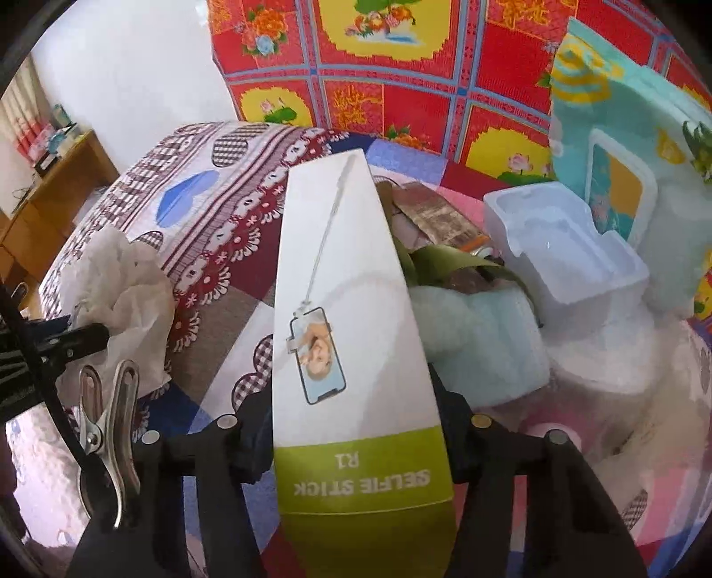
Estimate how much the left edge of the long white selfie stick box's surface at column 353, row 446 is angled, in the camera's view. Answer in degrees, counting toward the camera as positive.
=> -13
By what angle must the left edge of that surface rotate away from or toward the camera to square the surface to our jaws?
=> turn it 13° toward the camera
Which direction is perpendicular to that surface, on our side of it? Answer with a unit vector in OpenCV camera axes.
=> [-0.22, -0.64, -0.74]
